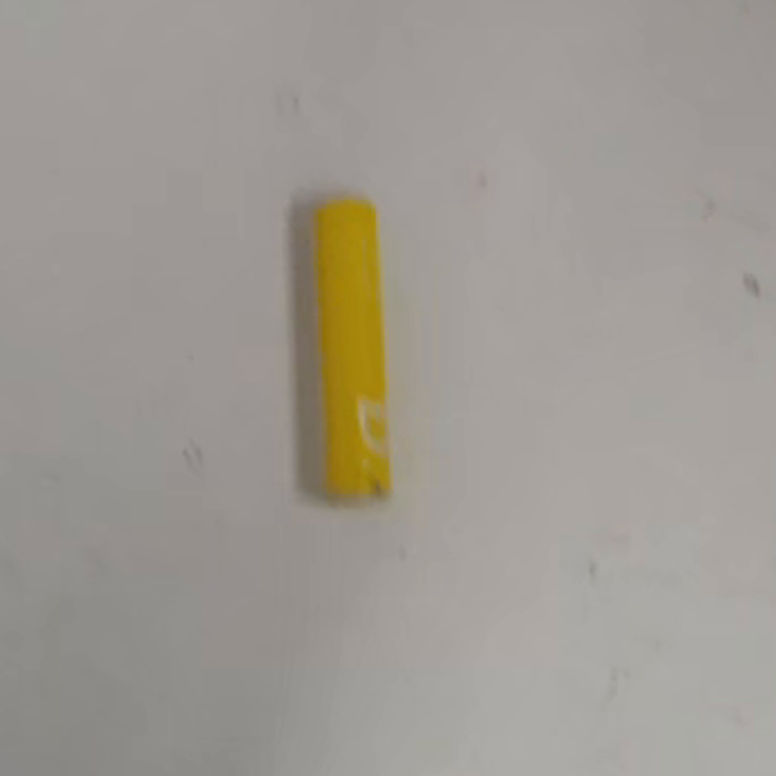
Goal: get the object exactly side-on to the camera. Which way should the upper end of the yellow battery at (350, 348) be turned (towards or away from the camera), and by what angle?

turn it towards the camera by 16°

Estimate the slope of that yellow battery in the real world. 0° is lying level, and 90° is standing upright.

2°

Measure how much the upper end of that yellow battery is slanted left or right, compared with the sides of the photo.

left by 3°

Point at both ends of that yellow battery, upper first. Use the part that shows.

(342, 198) and (358, 501)

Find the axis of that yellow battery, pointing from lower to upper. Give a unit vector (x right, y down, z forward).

x=-0.06, y=-0.97, z=0.25

